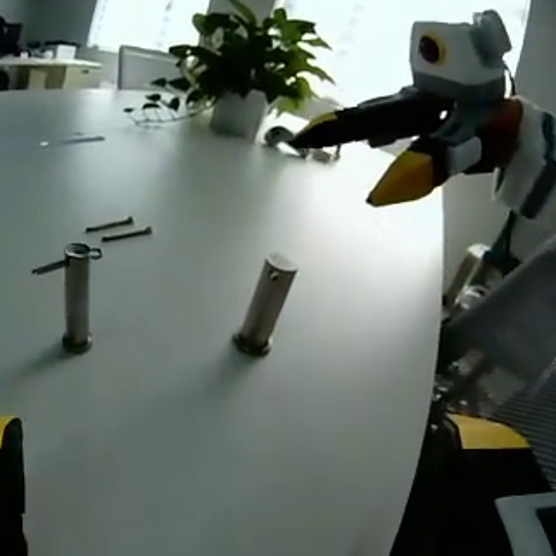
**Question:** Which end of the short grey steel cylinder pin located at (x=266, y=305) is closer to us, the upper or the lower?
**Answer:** Upper

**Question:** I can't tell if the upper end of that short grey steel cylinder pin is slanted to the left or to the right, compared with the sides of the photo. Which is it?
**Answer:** Right

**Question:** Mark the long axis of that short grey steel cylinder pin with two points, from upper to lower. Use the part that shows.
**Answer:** (x=283, y=256) and (x=248, y=353)

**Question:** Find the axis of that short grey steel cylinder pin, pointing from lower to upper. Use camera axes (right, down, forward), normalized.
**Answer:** x=0.29, y=-0.81, z=-0.51

